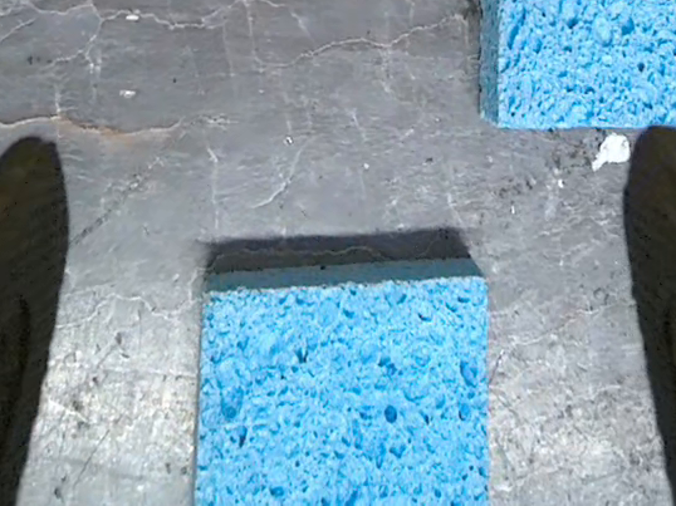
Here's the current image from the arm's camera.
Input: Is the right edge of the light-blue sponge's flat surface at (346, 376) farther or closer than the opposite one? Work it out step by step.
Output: Normal (right, down, forward): x=0.16, y=0.31, z=-0.94
Result: farther
